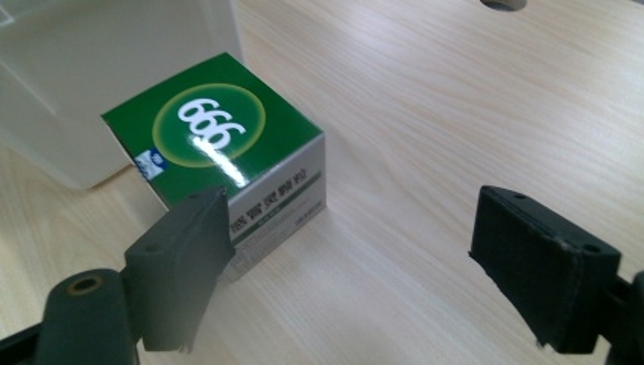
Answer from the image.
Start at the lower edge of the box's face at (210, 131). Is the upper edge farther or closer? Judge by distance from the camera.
farther
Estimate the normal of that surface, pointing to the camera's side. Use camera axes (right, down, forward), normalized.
[-0.02, -0.53, -0.85]
